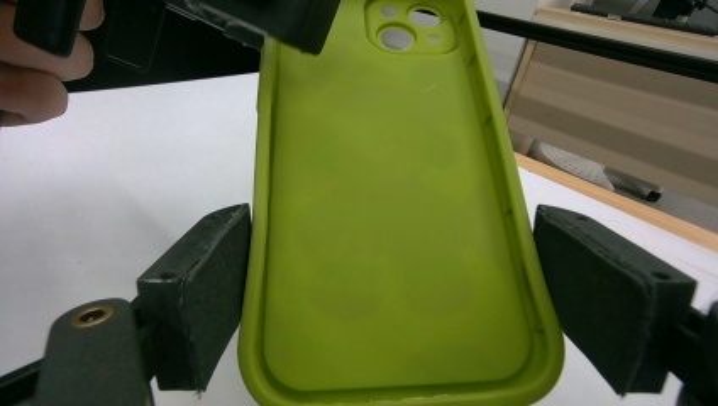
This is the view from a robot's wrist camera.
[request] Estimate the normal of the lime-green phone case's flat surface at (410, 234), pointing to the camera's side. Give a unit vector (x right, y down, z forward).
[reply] [0.06, -0.39, -0.92]
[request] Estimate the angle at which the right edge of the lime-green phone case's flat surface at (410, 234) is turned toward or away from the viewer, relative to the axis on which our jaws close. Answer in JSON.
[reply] {"direction": "away", "degrees": 3}
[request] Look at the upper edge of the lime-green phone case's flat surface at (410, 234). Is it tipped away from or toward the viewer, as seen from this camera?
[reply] Away.
